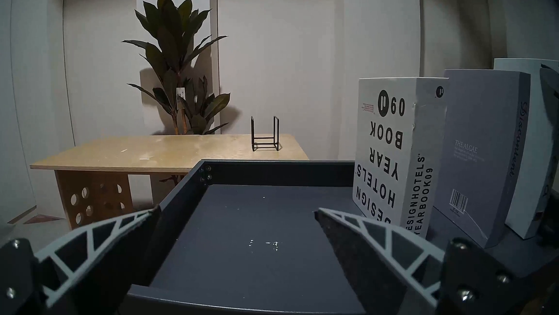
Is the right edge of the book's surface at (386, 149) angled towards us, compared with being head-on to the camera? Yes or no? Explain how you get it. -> Normal (right, down, forward): [-0.99, 0.05, -0.11]
Result: yes
